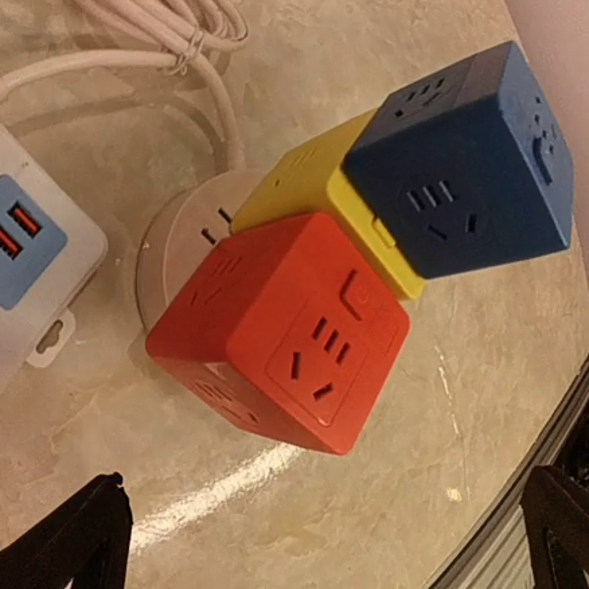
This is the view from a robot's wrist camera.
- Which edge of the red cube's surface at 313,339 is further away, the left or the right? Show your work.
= Normal (right, down, forward): x=0.62, y=-0.08, z=-0.78
Result: The right edge
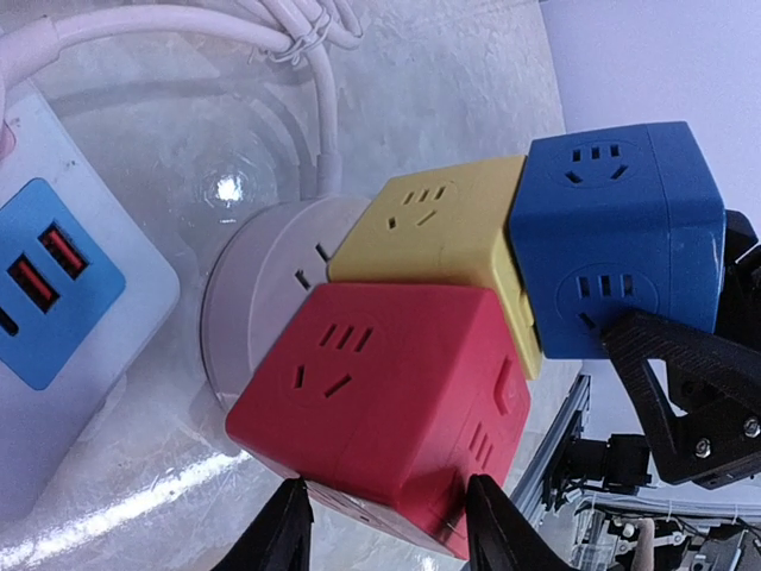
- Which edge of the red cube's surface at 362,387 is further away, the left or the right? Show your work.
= Normal (right, down, forward): x=-0.40, y=-0.69, z=-0.60
Result: The left edge
